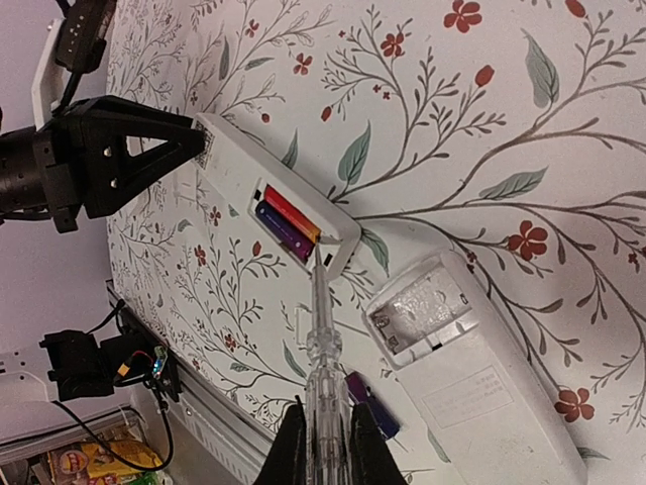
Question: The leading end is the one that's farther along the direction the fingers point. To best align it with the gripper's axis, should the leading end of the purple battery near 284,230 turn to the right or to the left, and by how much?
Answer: turn it to the right by 45°

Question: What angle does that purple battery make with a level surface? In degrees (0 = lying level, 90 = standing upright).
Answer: 1°

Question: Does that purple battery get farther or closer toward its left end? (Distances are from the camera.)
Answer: farther

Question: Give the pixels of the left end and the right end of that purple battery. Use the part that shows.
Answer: 256,205 and 312,255

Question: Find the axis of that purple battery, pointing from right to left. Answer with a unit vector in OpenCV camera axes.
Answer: [-0.67, -0.57, 0.47]

